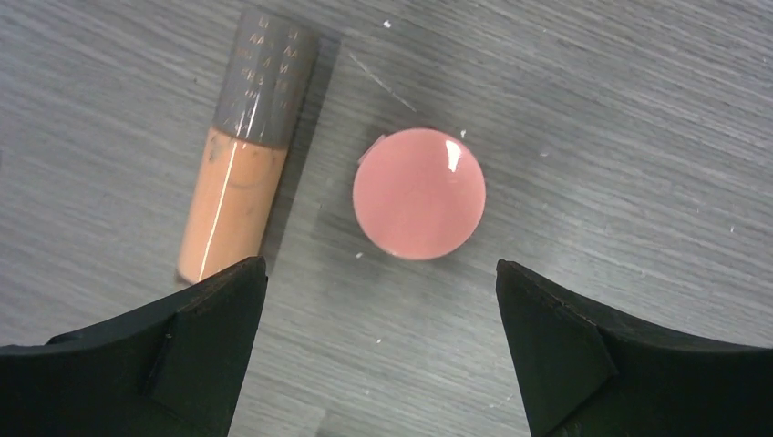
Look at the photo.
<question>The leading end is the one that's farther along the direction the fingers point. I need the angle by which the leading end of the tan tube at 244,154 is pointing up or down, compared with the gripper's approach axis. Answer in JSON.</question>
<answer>{"direction": "up", "degrees": 55}</answer>
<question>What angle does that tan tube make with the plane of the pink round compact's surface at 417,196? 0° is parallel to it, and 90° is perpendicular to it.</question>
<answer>1 degree.</answer>
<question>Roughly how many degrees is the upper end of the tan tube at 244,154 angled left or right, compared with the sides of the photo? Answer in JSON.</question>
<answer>{"direction": "right", "degrees": 13}</answer>
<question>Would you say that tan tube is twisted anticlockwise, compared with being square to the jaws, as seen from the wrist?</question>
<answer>No.</answer>
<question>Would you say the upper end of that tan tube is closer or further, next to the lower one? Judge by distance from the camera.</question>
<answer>Closer.</answer>
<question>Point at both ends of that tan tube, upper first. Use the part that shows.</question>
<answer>277,14 and 214,287</answer>
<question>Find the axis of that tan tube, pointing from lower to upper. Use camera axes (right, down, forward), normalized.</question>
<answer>[0.31, -0.92, -0.24]</answer>
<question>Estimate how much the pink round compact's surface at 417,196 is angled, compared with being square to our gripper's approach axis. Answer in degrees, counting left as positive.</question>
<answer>4</answer>
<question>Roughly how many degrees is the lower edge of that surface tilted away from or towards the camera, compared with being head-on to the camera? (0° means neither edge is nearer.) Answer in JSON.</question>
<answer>{"direction": "away", "degrees": 9}</answer>
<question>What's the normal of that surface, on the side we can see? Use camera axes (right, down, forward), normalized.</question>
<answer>[-0.05, 0.21, -0.98]</answer>
